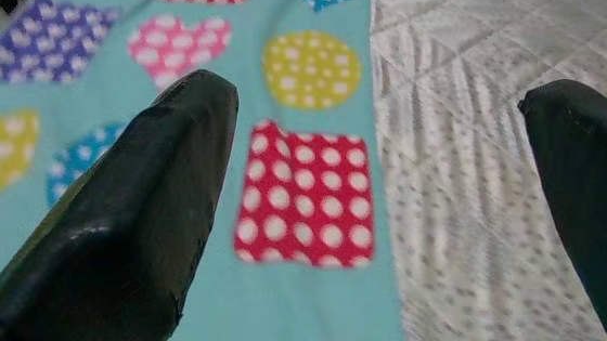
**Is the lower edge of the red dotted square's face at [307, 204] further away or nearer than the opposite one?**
Nearer

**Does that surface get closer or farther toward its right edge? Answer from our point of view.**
Farther

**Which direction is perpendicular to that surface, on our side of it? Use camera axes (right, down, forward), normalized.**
(0.13, -0.52, -0.85)

